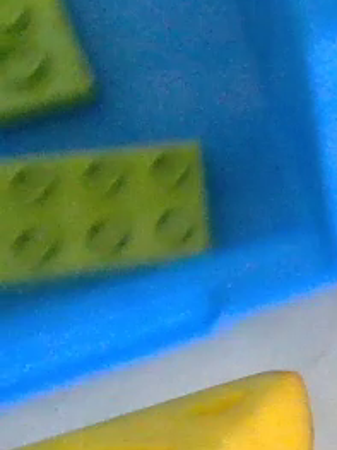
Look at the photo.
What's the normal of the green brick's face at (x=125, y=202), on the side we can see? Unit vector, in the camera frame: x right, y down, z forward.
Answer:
x=-0.14, y=-0.16, z=-0.98
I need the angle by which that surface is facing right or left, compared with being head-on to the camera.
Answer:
11° left
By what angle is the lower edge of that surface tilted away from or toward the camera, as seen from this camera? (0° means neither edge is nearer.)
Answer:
11° toward
